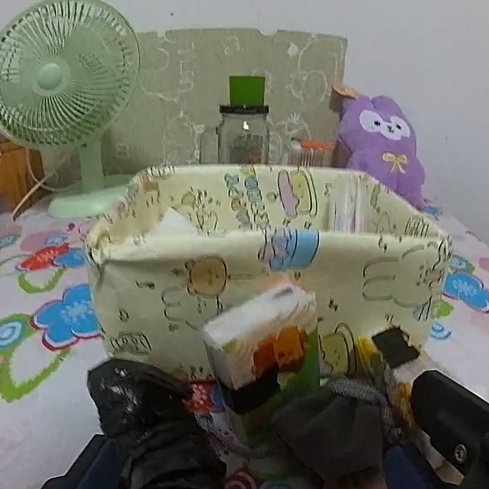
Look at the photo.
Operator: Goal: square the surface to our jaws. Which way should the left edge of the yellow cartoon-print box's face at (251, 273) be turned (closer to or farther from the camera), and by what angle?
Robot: Turn it 6° farther from the camera.
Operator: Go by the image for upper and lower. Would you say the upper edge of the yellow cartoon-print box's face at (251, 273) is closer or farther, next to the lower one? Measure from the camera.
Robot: Closer.
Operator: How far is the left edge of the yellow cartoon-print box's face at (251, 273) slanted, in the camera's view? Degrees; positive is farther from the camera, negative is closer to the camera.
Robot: -7
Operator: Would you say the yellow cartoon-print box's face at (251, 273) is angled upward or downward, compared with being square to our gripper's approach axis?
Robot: Down.
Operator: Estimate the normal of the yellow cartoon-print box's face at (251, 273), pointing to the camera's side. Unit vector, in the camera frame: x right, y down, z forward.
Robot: x=0.10, y=0.43, z=-0.90
